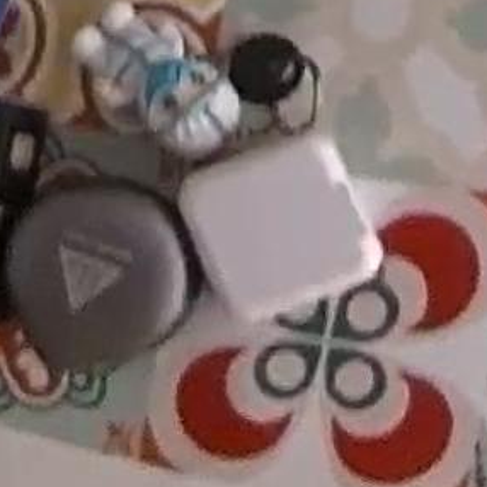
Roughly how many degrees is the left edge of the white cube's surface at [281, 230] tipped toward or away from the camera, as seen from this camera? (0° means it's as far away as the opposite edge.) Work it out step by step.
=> Normal (right, down, forward): (-0.14, 0.02, -0.99)
Result: Away by 6°
